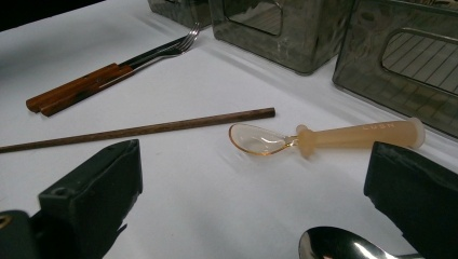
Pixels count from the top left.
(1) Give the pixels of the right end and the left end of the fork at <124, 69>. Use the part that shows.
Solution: <203, 35> and <29, 110>
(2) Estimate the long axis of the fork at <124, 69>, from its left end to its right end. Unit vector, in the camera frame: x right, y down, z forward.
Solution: [0.75, -0.51, 0.42]
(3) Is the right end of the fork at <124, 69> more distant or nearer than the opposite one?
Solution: More distant.
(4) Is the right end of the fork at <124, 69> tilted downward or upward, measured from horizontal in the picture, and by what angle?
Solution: Up by 23 degrees.
